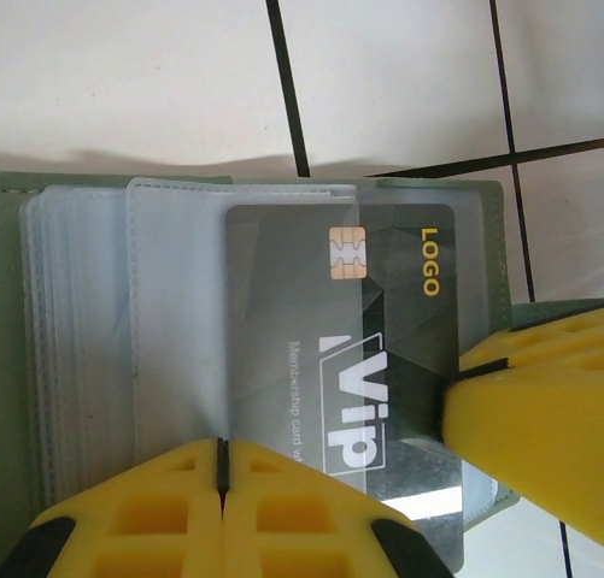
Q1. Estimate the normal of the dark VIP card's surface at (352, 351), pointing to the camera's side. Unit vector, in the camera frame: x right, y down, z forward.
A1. [0.48, 0.00, -0.88]

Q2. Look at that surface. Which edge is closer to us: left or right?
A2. left

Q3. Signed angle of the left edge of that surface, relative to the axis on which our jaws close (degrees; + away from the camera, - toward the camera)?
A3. -19

